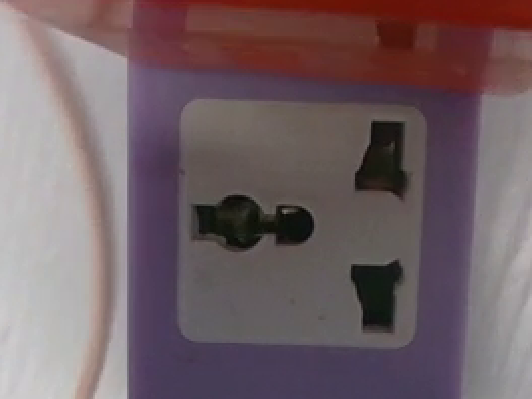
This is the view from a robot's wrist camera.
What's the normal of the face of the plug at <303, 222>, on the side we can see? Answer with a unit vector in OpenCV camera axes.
[-0.04, 0.07, -1.00]
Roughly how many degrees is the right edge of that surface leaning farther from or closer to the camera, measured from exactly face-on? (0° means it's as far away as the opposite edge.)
0°.
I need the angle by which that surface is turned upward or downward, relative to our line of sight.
Downward by 5°.
